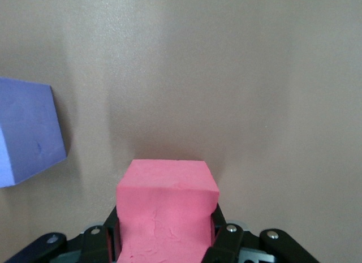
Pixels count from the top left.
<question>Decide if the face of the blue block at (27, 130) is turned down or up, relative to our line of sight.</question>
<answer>up</answer>
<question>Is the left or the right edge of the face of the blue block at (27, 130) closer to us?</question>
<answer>left</answer>
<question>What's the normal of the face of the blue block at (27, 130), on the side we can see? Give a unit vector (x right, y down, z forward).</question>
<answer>x=0.99, y=-0.17, z=0.02</answer>
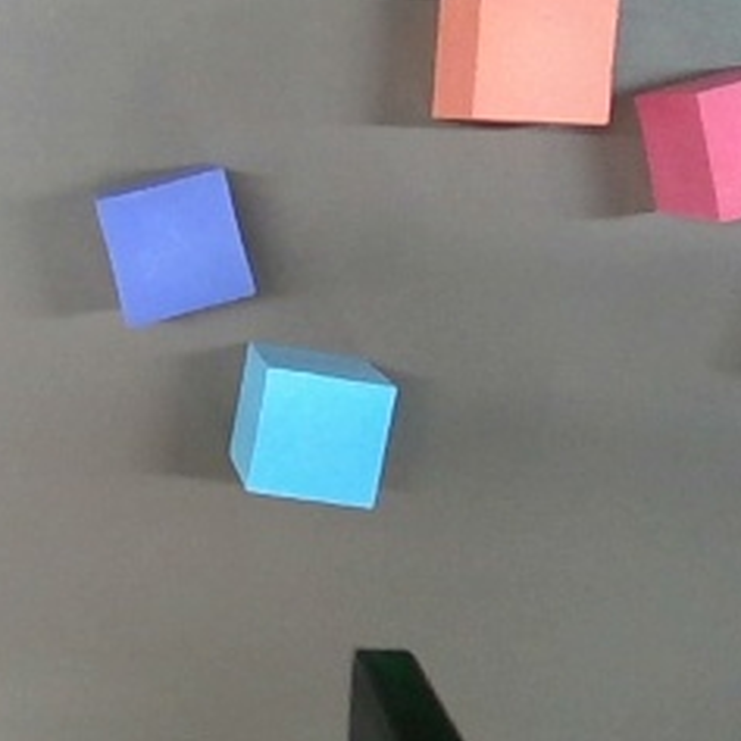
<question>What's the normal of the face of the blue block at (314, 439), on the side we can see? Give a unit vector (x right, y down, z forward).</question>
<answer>x=0.23, y=0.22, z=-0.95</answer>
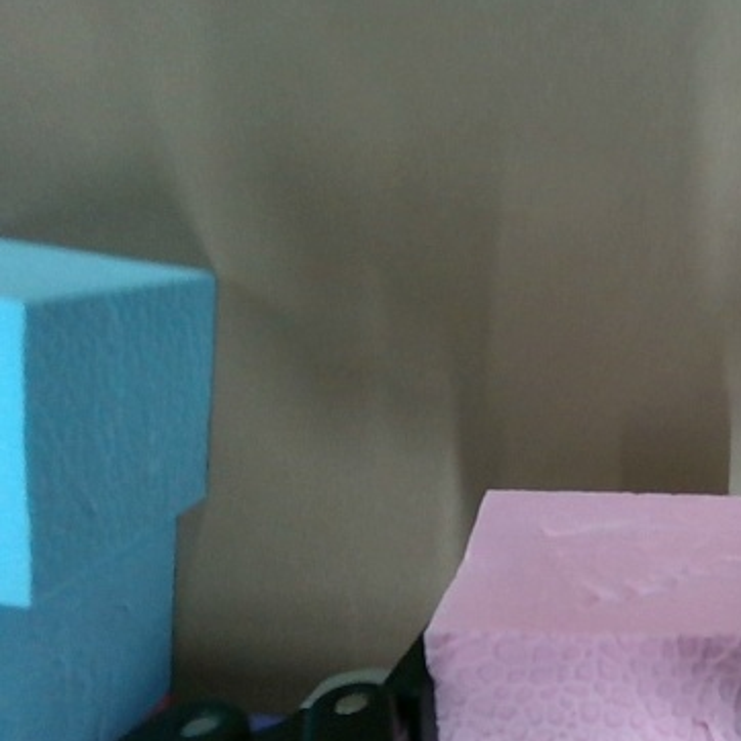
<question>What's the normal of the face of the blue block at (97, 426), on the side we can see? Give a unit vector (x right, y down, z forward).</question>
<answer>x=0.95, y=0.13, z=-0.30</answer>
